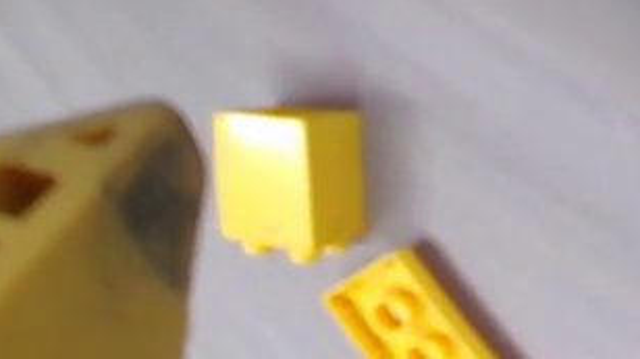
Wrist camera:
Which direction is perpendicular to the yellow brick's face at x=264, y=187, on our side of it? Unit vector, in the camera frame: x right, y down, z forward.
(-0.51, 0.17, -0.84)
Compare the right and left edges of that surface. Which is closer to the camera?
right
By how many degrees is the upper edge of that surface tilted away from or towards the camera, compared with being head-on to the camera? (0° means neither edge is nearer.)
12° towards
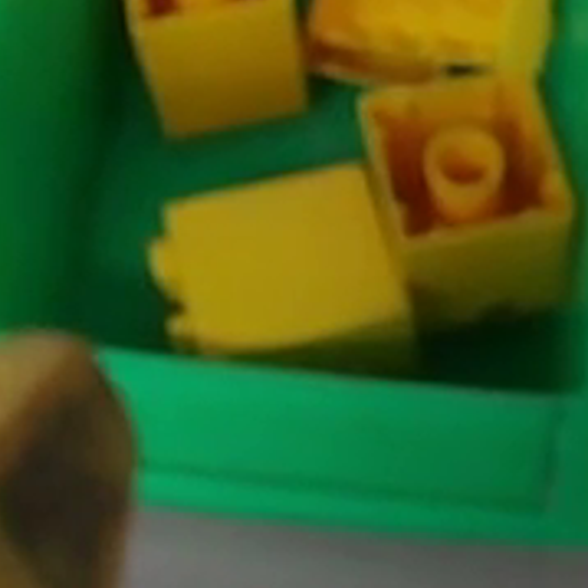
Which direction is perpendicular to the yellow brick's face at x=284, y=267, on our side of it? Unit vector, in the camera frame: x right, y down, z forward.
(-0.10, -0.39, -0.92)
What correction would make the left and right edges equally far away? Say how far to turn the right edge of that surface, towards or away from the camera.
turn it 7° away from the camera
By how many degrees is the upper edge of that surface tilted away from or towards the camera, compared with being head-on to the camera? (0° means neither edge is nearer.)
24° away
